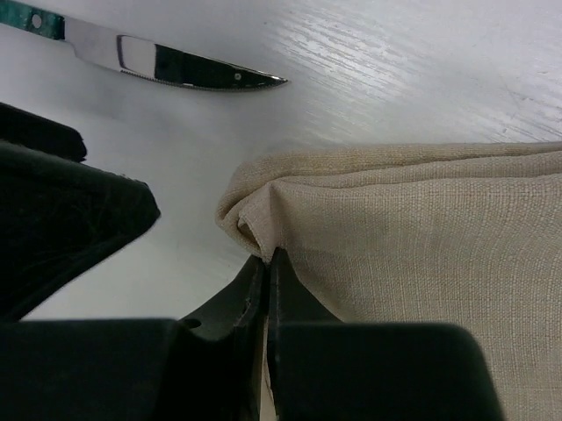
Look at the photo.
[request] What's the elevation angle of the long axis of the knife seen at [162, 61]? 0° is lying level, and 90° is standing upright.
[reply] 0 deg
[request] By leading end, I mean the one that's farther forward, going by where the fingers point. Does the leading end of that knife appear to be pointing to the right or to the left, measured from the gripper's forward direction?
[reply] left
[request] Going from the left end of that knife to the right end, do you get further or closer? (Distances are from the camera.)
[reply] closer
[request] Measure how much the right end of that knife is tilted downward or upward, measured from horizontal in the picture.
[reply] 15 deg down
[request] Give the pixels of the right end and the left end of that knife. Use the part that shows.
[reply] [284, 94] and [0, 17]
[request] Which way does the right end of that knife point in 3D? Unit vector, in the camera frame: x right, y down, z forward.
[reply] (0.91, 0.34, -0.26)
